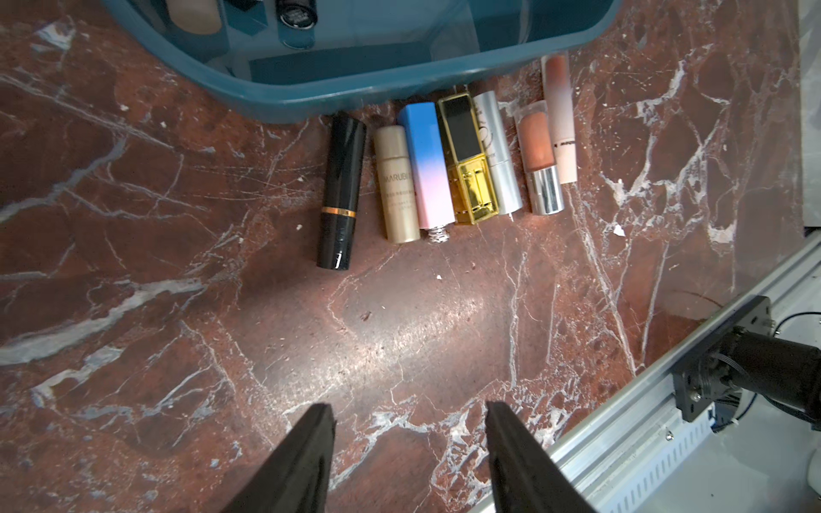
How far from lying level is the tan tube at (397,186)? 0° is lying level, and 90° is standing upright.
0°
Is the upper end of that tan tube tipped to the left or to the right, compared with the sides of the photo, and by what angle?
8° to the left
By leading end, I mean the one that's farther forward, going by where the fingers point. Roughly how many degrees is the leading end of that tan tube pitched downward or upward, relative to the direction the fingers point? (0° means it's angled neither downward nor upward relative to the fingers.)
71° upward
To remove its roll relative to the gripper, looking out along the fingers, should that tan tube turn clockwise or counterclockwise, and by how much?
Turn it 8° clockwise
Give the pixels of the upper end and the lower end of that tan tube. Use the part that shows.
(388,126) and (404,242)
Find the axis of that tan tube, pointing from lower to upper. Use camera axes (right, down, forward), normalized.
x=-0.14, y=-0.98, z=-0.14
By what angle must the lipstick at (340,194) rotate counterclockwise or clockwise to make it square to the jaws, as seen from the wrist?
Turn it 8° counterclockwise
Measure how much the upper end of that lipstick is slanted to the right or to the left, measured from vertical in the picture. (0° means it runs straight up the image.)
6° to the right
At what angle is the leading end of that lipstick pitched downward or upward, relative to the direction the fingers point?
62° upward
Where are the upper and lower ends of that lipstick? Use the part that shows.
(349,114) and (332,269)
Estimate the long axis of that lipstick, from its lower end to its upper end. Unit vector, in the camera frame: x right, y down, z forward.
x=0.12, y=-0.99, z=0.01
